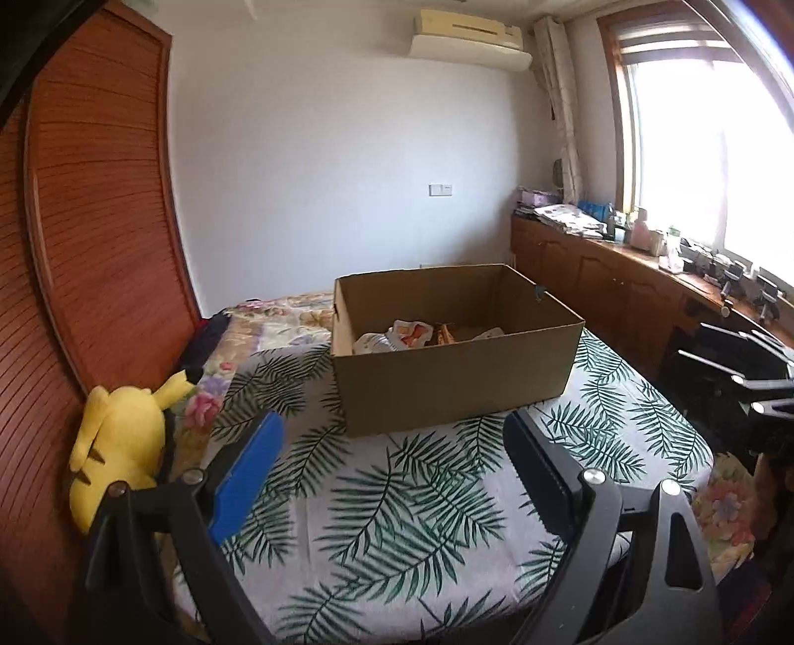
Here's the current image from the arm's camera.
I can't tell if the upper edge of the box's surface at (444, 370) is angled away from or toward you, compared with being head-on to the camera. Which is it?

Toward me.

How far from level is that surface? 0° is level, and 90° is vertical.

87°.

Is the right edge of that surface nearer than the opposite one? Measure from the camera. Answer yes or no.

No.

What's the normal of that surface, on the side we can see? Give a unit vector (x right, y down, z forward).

(0.17, 0.49, -0.85)

